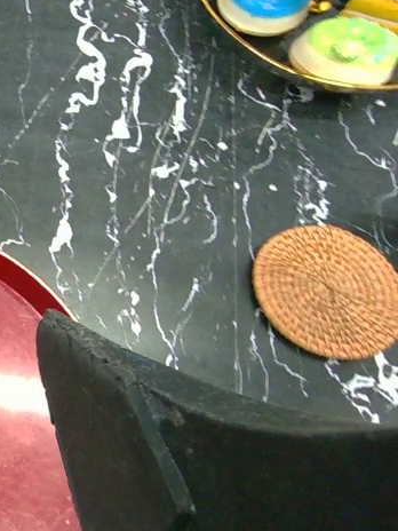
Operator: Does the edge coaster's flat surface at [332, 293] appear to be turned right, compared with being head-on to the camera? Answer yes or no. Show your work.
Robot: Normal (right, down, forward): (0.43, -0.34, -0.83)
Result: yes
